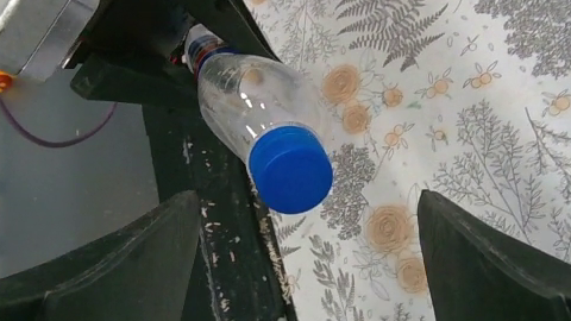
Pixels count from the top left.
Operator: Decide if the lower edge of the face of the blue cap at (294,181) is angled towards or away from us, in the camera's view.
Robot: Away from us
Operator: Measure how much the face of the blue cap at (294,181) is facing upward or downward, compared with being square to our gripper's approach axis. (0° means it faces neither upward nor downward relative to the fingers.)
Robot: 29 degrees upward
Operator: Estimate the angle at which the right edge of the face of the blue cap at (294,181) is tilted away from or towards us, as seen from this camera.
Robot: 11 degrees away from us
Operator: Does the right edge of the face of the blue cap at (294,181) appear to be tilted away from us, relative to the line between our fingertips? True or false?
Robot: True
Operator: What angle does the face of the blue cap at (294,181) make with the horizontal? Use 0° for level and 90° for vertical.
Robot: 57 degrees
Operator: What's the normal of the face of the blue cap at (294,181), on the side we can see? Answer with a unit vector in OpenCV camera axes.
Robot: [0.16, 0.39, -0.91]
